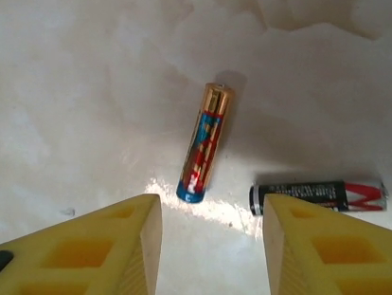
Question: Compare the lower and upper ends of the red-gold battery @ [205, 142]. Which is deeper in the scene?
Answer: The lower end.

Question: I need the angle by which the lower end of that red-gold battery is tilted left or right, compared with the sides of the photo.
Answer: 14 degrees left.

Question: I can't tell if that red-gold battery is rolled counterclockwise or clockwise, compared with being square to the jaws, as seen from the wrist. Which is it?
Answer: Clockwise.

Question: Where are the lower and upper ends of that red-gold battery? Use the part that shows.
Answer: [189, 203] and [219, 84]

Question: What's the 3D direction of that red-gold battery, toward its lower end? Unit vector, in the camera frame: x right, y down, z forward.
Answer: (-0.23, 0.91, 0.33)

